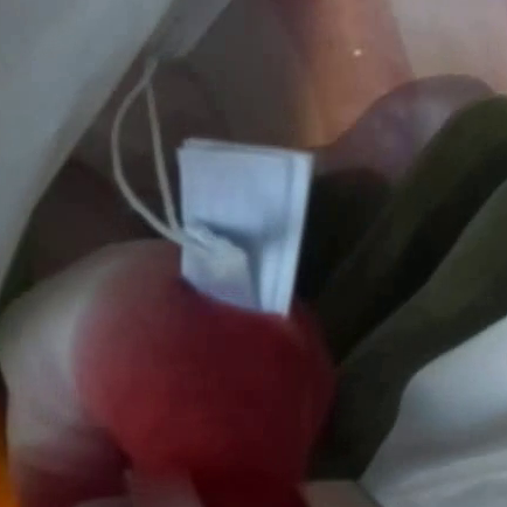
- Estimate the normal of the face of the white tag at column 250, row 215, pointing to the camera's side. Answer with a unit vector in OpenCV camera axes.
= x=-0.31, y=0.27, z=-0.91
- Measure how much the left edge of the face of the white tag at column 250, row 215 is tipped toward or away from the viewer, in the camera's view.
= away from the viewer by 19°
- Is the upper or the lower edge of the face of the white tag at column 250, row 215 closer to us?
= the upper edge
